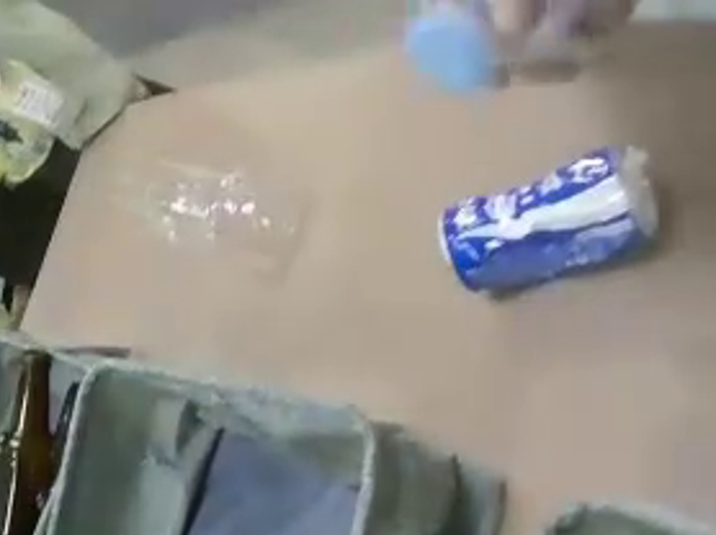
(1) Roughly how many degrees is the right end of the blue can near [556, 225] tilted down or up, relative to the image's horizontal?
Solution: 19° up.
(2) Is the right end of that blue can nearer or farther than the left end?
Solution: Nearer.
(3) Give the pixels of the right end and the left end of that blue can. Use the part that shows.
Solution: [660, 190] and [450, 263]
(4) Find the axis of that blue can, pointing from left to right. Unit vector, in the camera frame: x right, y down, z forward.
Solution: [0.73, -0.32, -0.60]
